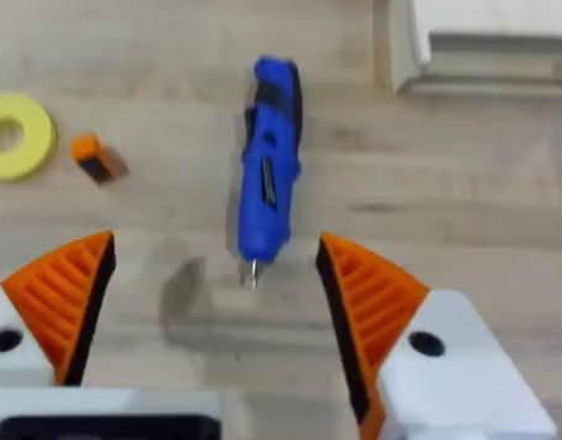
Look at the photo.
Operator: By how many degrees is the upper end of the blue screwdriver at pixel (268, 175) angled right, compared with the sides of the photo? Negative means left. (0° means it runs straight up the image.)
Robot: 8
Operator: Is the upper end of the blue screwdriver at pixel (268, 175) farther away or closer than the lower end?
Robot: farther away
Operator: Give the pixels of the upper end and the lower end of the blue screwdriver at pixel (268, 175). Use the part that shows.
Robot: (284, 57) and (253, 287)
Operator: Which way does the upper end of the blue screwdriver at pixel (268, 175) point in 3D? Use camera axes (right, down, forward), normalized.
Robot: [0.12, -0.97, 0.23]
